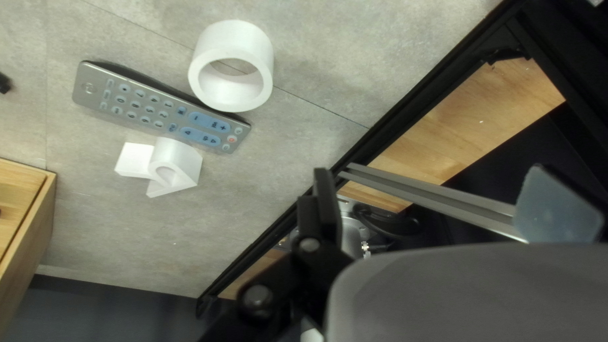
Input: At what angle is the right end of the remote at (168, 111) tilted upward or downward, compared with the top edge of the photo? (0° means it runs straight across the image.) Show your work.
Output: Ends: right (245, 141); left (75, 75)
Result: 21° downward
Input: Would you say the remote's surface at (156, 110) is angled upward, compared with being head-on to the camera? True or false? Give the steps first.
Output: Normal (right, down, forward): [0.10, 0.79, -0.60]
Result: False
